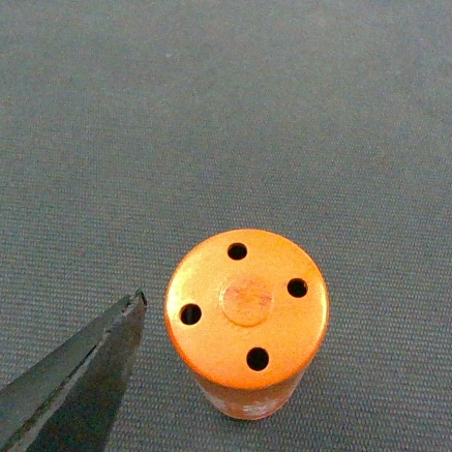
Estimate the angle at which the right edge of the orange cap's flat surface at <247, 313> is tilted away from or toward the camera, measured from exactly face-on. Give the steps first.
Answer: Normal (right, down, forward): [0.00, -0.53, -0.85]
Result: 3 degrees away.
